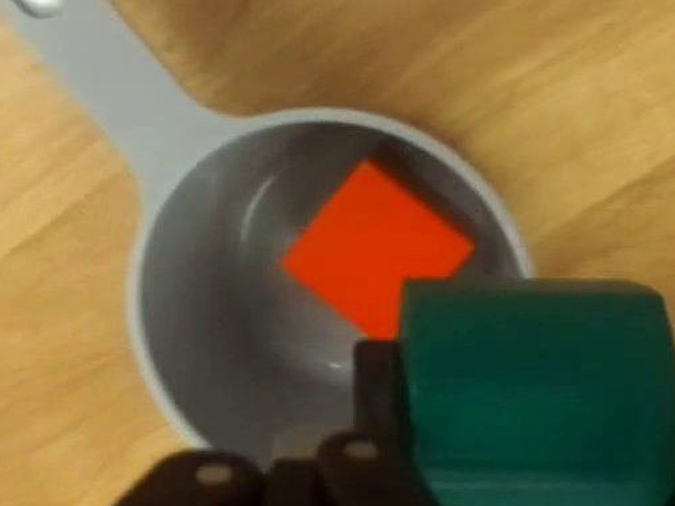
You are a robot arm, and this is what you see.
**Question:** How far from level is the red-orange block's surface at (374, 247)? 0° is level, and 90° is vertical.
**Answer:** 2 deg

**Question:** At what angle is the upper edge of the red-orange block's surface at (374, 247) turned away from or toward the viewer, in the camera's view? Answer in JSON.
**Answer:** {"direction": "toward", "degrees": 14}

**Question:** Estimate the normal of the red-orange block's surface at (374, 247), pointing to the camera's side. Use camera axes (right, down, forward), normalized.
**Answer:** [-0.11, 0.24, -0.97]

